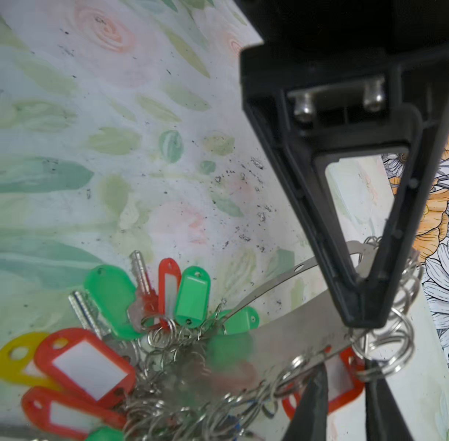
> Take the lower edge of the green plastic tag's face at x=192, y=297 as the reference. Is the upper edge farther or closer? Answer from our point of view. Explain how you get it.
Normal (right, down, forward): x=0.45, y=-0.50, z=-0.74
Result: farther
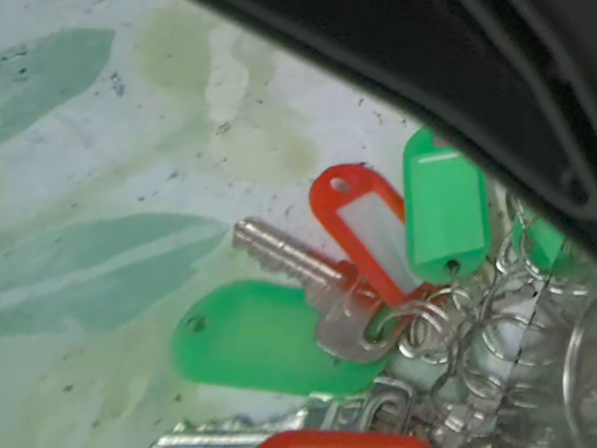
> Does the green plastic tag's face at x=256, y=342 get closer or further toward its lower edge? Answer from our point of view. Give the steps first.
Normal (right, down, forward): x=-0.19, y=-0.28, z=-0.94
Result: closer
